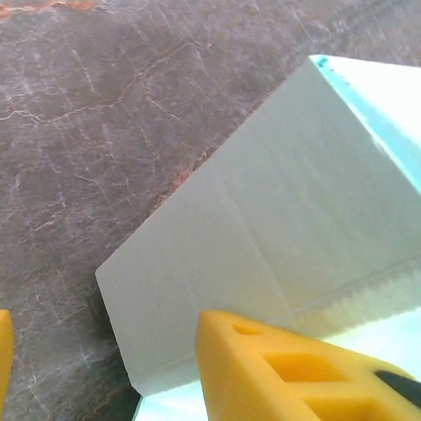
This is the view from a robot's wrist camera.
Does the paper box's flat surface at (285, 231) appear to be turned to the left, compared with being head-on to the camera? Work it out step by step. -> Normal (right, down, forward): (-0.67, 0.08, -0.73)
Result: yes
